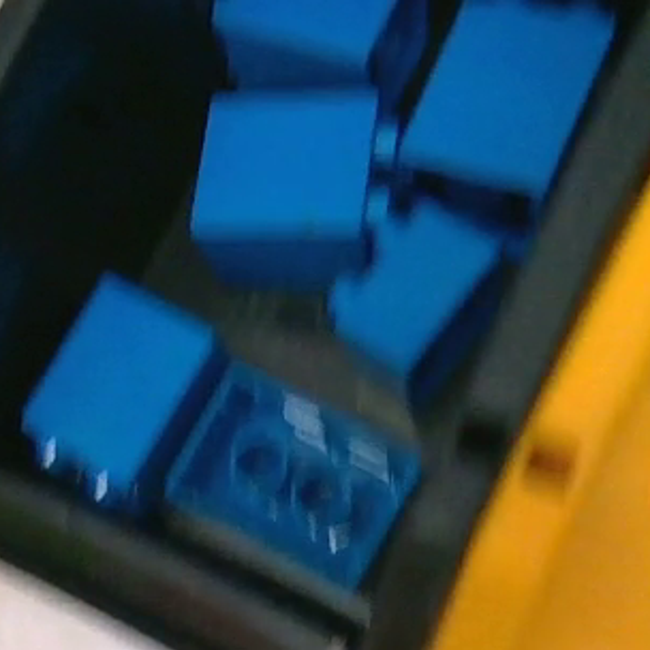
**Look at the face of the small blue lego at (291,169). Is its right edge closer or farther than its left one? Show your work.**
Normal (right, down, forward): (-0.14, -0.38, -0.91)
Result: Closer.

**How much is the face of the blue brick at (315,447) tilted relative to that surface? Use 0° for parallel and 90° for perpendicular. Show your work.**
Normal (right, down, forward): (-0.21, -0.33, -0.92)
Other normal: (-0.14, -0.38, -0.91)
Result: 5°.

